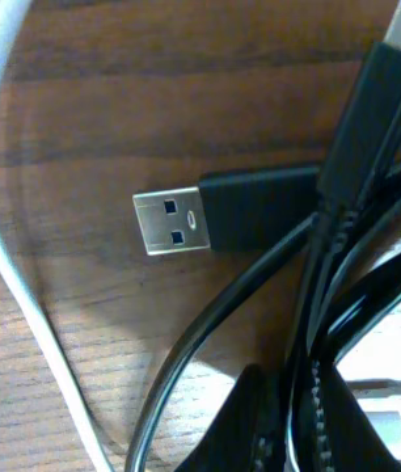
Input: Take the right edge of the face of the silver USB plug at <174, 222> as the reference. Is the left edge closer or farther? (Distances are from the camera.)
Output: farther
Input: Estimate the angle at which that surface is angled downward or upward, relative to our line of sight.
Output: 22 degrees downward
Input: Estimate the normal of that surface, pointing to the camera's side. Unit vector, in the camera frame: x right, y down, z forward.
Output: [-0.17, 0.40, -0.90]
